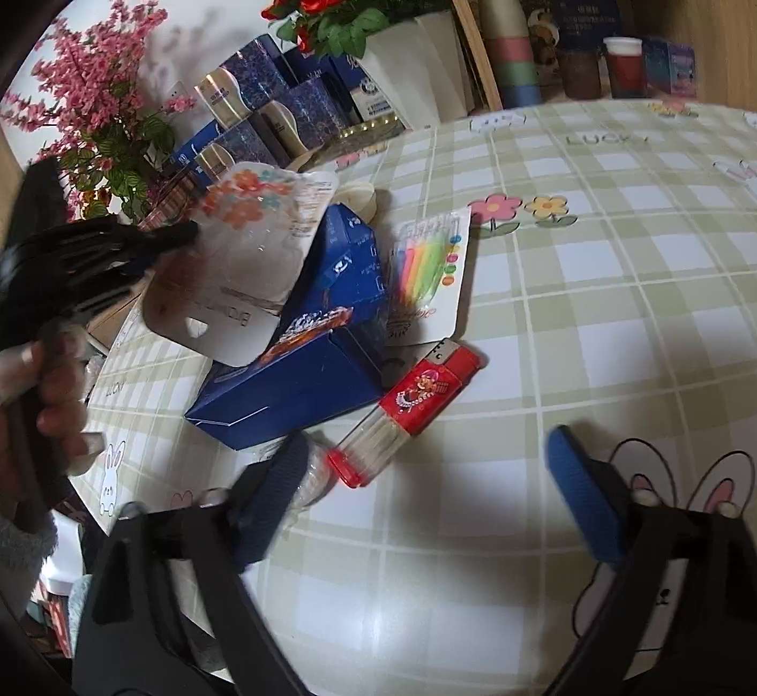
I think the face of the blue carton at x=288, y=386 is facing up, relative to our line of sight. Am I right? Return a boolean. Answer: False
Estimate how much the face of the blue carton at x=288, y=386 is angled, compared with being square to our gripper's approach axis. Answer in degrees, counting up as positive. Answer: -24
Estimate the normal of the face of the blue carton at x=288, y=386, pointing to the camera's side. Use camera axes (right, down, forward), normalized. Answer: x=0.03, y=0.63, z=-0.78
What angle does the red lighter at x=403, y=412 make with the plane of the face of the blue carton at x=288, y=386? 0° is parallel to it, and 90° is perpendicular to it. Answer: 24 degrees.
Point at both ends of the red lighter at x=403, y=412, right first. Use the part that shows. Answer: x=468, y=347 and x=337, y=475
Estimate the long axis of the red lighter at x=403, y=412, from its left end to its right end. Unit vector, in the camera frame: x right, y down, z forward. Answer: x=0.72, y=-0.70, z=-0.01
